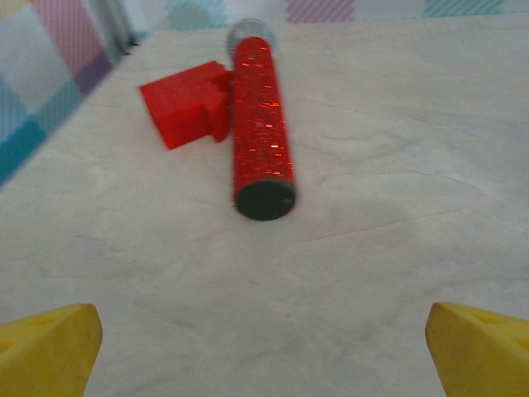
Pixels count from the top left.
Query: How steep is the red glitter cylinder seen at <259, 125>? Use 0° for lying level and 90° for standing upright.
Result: 3 degrees
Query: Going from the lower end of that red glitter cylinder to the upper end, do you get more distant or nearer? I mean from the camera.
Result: more distant
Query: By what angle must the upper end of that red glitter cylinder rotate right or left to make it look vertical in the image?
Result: turn it right by 5 degrees
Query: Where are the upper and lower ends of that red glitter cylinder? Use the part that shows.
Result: <250, 18> and <267, 220>
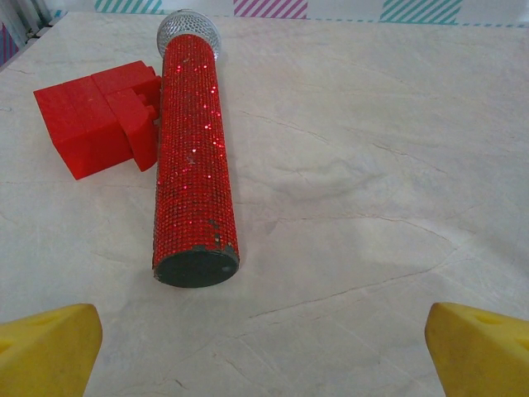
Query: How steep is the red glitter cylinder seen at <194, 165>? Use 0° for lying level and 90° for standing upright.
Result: 2 degrees
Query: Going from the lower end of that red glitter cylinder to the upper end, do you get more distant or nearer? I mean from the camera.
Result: more distant
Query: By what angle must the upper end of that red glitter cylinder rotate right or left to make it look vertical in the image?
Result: turn it right by 3 degrees
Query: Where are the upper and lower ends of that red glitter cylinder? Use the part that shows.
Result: <187, 34> and <201, 286>
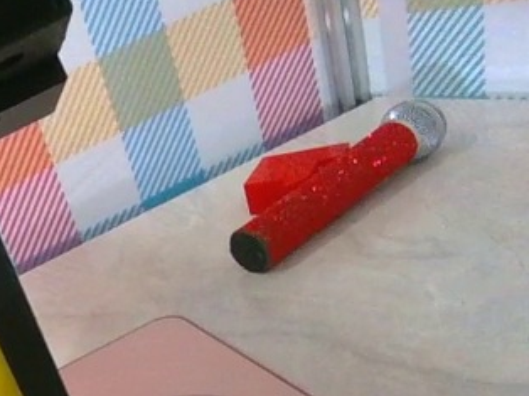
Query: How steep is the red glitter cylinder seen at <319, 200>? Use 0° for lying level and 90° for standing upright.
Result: 1 degree
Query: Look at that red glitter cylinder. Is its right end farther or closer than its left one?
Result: farther
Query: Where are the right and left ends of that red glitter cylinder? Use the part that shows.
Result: <413, 132> and <236, 259>
